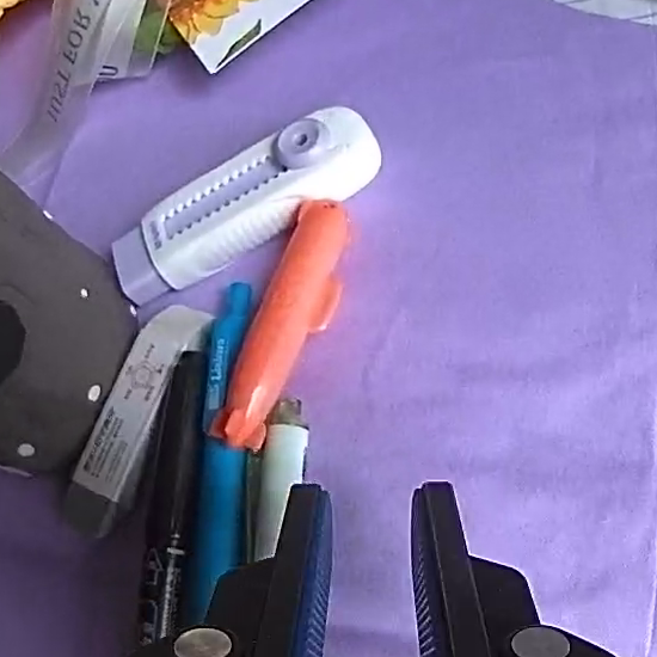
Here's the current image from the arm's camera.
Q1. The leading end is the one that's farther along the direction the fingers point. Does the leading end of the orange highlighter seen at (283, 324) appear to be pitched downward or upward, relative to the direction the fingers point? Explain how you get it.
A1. Ends: upper (335, 202); lower (233, 447)
Axis, lower to upper (right, down, forward): [0.34, -0.87, 0.34]
Fingers: [0.06, -0.28, 0.96]
Result: Upward

